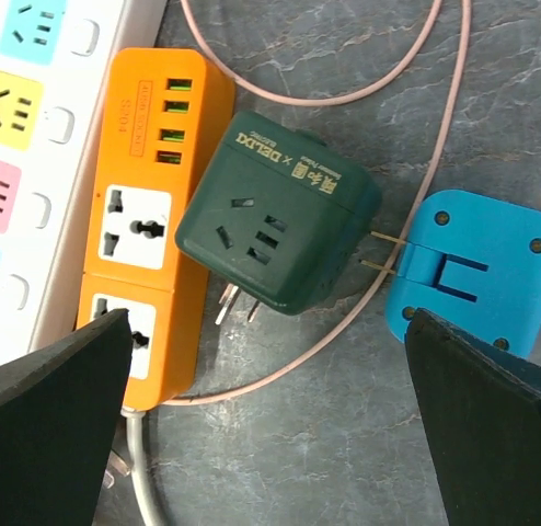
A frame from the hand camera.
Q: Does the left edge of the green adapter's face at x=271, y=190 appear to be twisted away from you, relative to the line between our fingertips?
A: yep
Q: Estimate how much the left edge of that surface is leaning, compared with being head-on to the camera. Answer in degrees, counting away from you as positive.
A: 17
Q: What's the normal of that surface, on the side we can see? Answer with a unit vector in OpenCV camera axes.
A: (-0.29, 0.02, -0.96)
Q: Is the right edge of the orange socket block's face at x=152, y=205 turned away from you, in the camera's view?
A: nope
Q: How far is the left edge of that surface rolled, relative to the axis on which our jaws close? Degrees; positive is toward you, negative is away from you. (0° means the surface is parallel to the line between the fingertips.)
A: -18
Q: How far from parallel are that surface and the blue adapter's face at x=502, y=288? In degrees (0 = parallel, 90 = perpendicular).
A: 2°
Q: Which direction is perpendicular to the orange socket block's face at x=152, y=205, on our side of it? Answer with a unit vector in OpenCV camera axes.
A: (-0.32, 0.01, -0.95)
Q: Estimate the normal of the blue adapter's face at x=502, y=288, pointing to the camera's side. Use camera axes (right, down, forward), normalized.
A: (-0.32, -0.01, -0.95)
